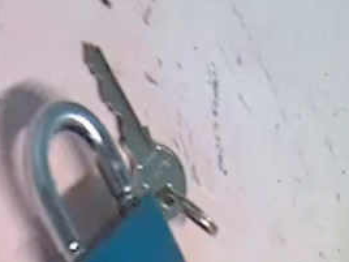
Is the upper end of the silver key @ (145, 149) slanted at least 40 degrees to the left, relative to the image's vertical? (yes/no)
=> no
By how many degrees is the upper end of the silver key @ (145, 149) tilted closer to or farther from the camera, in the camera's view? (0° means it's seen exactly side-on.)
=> closer to the camera by 11 degrees
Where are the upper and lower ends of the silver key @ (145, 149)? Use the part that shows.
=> (82, 46) and (203, 243)
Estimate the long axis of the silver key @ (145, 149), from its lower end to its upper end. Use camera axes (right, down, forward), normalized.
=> x=-0.59, y=-0.78, z=-0.19
